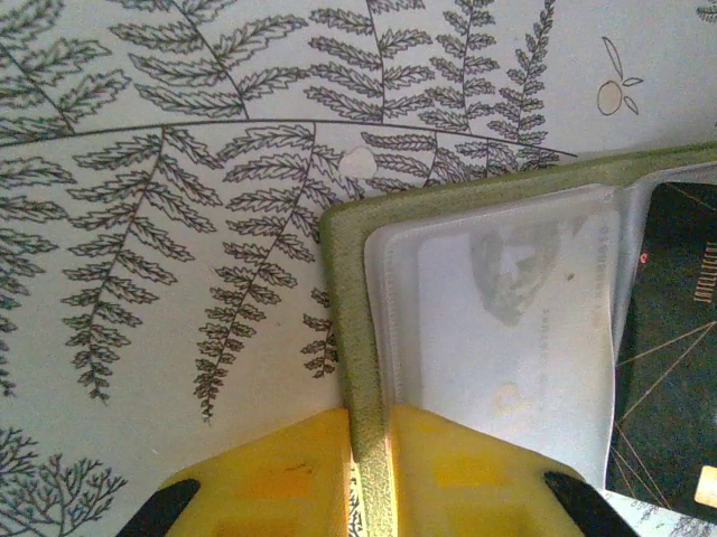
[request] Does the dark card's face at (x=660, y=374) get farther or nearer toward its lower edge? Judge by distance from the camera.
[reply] farther
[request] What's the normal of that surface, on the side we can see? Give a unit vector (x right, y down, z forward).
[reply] [-0.53, 0.19, -0.83]
